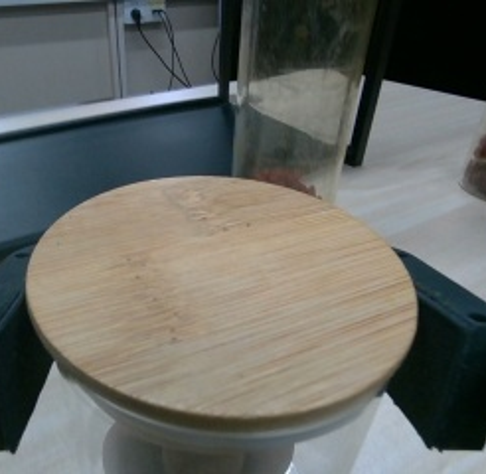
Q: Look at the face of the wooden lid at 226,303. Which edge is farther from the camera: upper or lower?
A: upper
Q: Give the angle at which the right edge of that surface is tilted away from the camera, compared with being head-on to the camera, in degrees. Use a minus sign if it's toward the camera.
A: 8
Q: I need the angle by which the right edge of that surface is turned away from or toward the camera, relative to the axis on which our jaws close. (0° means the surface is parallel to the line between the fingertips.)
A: away by 1 degree
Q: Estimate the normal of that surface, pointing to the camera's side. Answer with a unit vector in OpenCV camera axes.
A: x=0.11, y=-0.82, z=-0.56
